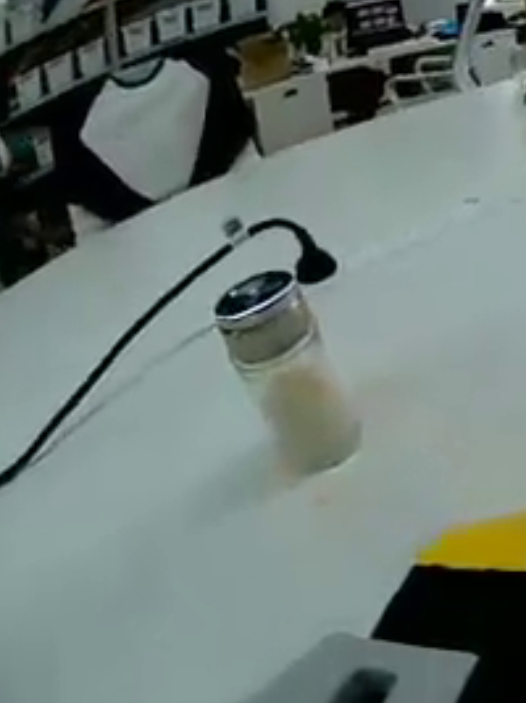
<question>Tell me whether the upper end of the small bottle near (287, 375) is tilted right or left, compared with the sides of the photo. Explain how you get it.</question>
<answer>Ends: upper (247, 279); lower (334, 466)
Result: left</answer>
